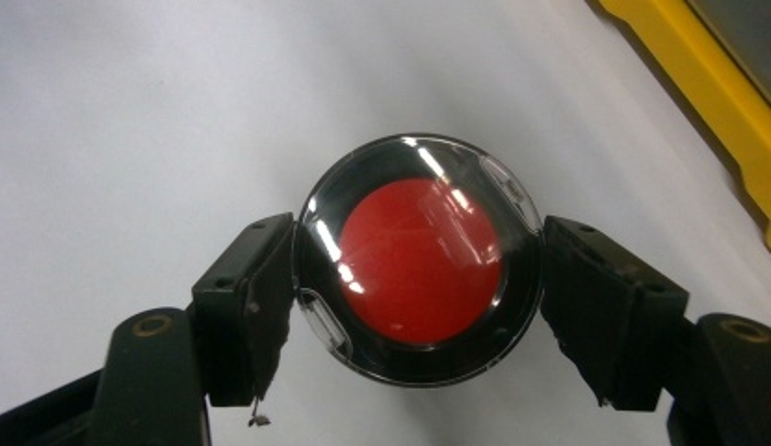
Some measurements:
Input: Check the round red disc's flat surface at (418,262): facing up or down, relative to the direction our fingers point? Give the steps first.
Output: Normal (right, down, forward): x=0.01, y=-0.11, z=-0.99
Fingers: x=-0.03, y=-0.31, z=0.95
Result: up
